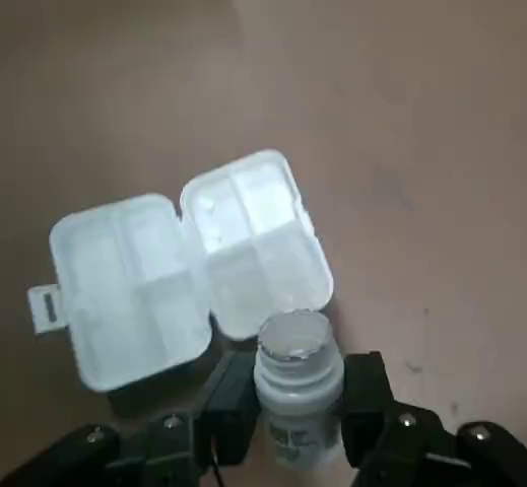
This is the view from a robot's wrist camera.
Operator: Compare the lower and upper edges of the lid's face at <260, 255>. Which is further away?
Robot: Upper
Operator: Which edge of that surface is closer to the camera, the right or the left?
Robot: Right
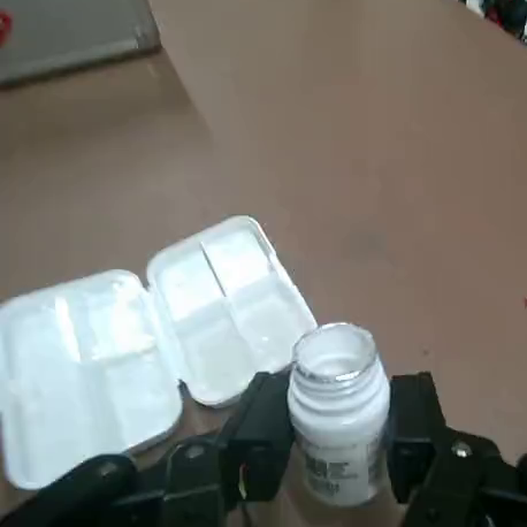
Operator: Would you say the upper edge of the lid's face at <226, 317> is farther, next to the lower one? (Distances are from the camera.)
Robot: Yes
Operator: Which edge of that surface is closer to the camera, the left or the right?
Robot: Right
